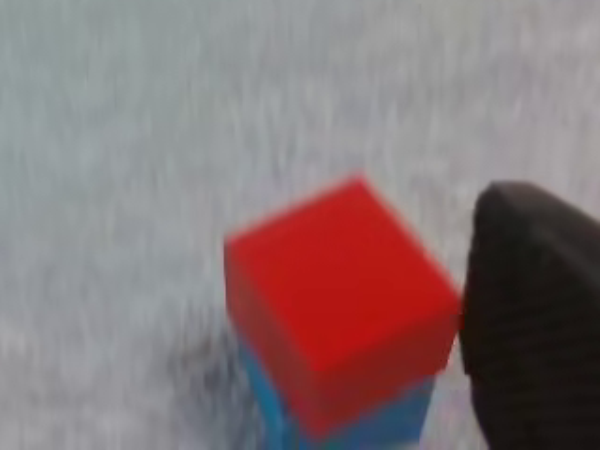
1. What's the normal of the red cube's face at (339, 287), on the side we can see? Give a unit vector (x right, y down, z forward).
[-0.03, -0.54, -0.84]
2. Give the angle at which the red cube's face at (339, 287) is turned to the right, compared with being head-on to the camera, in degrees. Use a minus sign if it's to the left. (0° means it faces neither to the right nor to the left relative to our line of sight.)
0
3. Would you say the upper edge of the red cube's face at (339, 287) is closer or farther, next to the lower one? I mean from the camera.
farther
